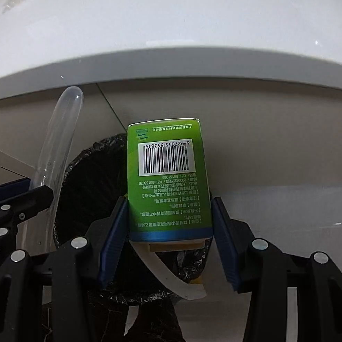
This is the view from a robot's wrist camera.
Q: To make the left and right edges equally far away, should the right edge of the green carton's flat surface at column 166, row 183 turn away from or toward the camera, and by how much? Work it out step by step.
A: Normal (right, down, forward): [-0.07, -0.29, -0.96]
Result: Turn it away from the camera by 5 degrees.
